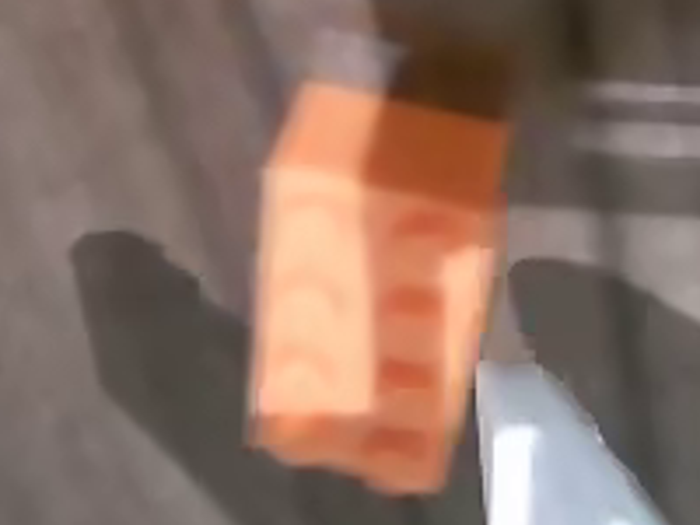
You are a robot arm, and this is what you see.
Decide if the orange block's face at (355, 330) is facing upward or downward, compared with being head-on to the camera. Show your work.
Normal (right, down, forward): x=-0.27, y=0.62, z=-0.74
Result: down
